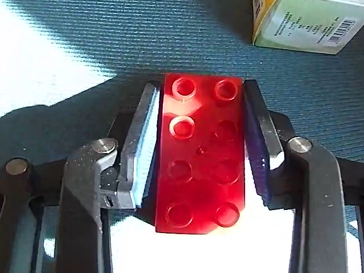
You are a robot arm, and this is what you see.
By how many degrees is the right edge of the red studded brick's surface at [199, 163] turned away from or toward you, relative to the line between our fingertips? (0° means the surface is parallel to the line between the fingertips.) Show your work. Normal (right, down, forward): x=0.03, y=-0.18, z=-0.98
Line between the fingertips: x=1.00, y=0.01, z=-0.04
Result: Away from me by 4 degrees.
